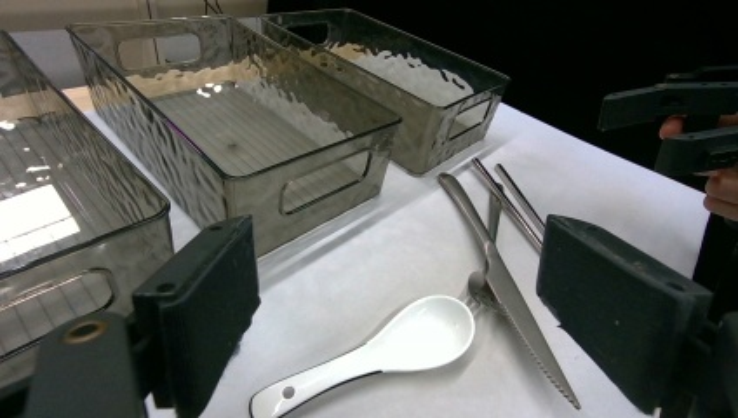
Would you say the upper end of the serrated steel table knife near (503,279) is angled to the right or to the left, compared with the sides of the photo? To the left.
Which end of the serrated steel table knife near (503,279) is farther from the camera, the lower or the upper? The upper end.
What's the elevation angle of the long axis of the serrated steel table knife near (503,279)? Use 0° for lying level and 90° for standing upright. 4°.
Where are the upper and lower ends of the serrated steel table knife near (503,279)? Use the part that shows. (447,170) and (569,411)
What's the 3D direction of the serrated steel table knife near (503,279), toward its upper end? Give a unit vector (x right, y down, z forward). x=-0.11, y=-0.61, z=0.79
